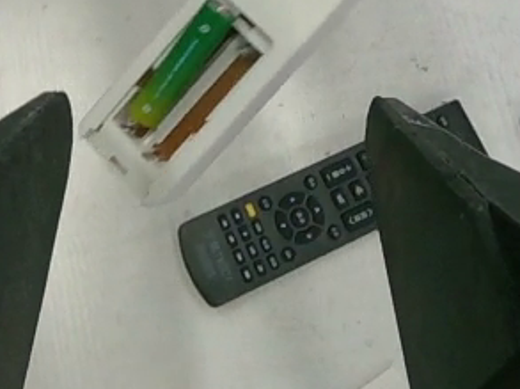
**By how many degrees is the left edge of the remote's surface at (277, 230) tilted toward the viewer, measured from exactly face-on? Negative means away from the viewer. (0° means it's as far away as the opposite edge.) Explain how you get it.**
Normal (right, down, forward): x=0.13, y=-0.13, z=-0.98
Result: 9

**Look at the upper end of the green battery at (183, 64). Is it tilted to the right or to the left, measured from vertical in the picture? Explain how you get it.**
Ends: upper (226, 3); lower (138, 126)
Result: to the right

